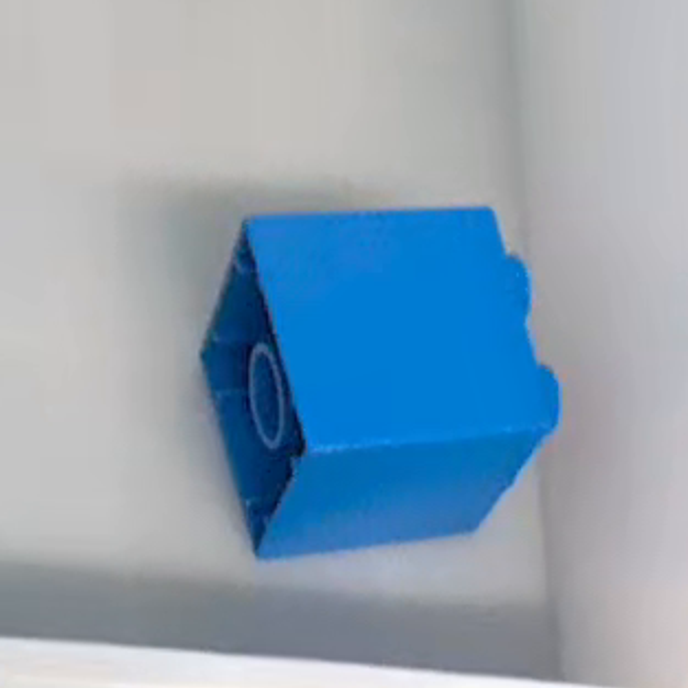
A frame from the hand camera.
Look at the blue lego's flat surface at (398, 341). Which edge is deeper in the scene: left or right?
right
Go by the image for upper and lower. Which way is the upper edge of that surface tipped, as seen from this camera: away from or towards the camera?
away
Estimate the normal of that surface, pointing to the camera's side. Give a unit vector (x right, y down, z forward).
x=0.29, y=-0.47, z=-0.84
